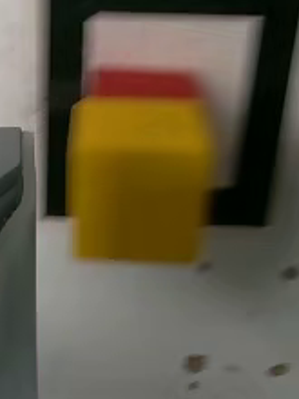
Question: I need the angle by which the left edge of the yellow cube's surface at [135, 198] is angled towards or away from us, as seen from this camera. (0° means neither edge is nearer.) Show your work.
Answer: Normal (right, down, forward): [0.06, 0.45, -0.89]
Result: towards by 3°

